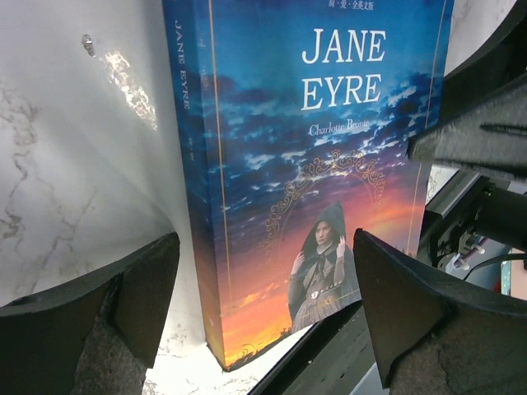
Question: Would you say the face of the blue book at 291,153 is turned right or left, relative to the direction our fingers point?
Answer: Right.

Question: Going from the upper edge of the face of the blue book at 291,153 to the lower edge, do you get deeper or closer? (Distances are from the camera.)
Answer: Deeper.

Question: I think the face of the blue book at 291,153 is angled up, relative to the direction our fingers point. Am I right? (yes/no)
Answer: Yes.

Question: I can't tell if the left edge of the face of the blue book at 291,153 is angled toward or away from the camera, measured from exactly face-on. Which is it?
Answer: Toward the camera.

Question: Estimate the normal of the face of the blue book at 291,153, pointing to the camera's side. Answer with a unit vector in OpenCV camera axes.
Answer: [0.54, 0.35, -0.76]

